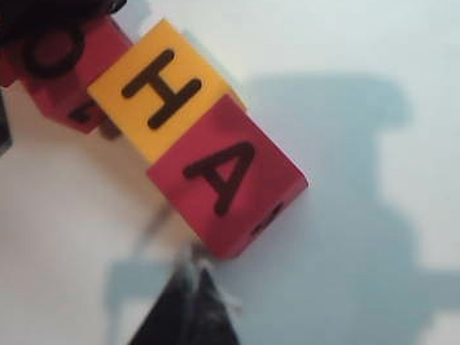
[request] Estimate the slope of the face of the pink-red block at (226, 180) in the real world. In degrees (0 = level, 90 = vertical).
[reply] 2°.
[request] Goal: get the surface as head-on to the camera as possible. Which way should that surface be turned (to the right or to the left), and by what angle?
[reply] Turn it 8° right.
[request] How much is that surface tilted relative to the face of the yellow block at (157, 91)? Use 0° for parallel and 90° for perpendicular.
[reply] 1°.
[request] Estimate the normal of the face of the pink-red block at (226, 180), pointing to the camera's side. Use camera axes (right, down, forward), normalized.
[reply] (-0.14, -0.11, -0.98)
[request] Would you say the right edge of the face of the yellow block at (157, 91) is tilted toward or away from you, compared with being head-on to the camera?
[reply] Toward.
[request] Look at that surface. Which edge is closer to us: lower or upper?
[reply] Lower.
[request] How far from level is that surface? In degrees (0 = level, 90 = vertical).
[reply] 2°.
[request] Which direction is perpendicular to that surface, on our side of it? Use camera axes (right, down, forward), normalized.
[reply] (-0.15, -0.12, -0.98)
